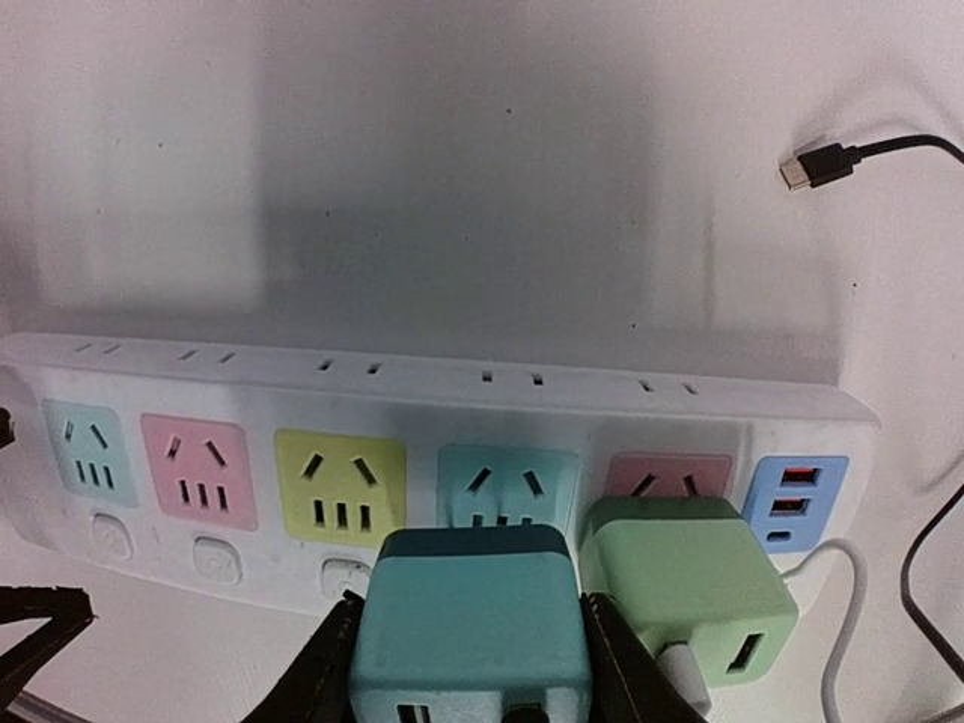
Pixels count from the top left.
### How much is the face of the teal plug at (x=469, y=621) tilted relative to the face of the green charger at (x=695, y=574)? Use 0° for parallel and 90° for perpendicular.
5°.

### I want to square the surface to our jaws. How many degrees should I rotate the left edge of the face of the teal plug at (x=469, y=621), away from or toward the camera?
Turn it 1° toward the camera.

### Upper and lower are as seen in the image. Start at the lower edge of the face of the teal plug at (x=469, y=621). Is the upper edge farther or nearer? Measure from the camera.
Farther.

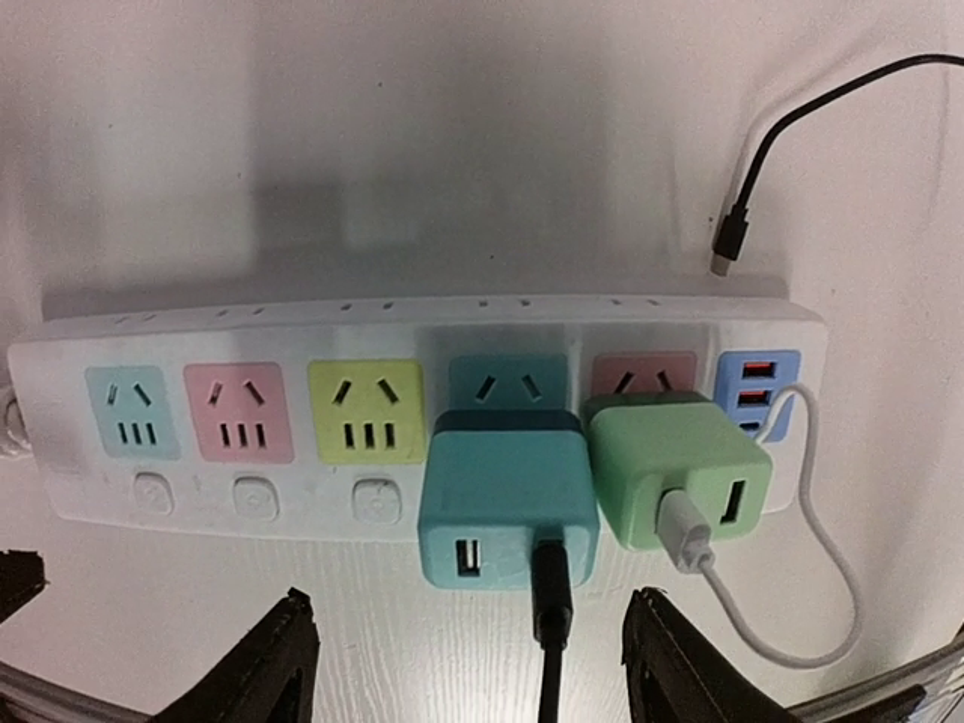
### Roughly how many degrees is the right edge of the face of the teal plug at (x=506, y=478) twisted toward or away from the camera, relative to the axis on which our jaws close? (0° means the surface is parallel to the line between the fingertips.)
1° toward the camera.

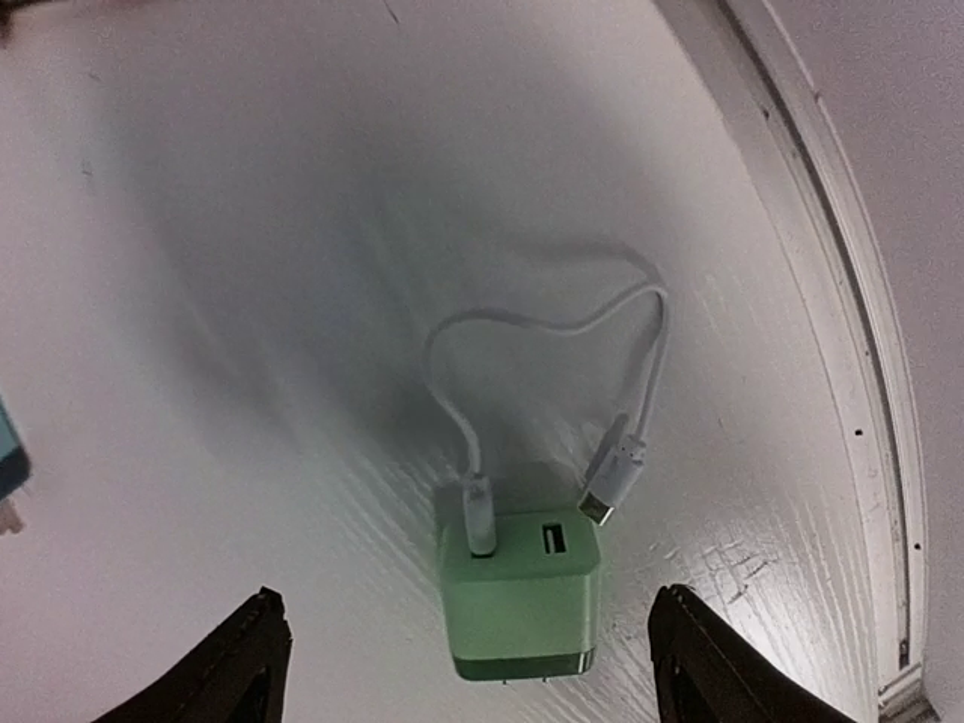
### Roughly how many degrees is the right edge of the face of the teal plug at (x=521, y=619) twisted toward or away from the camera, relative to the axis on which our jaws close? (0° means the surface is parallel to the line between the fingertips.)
4° toward the camera.

